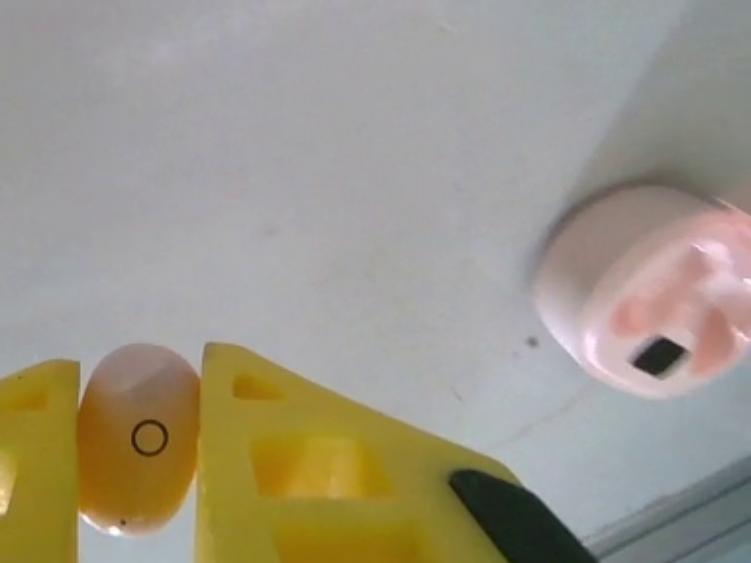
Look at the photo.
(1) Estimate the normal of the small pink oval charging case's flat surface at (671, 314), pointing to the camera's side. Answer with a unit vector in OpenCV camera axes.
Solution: (0.50, 0.60, -0.63)
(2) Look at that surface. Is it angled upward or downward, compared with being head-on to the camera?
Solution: Downward.
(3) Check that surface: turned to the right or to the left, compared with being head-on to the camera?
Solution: To the right.
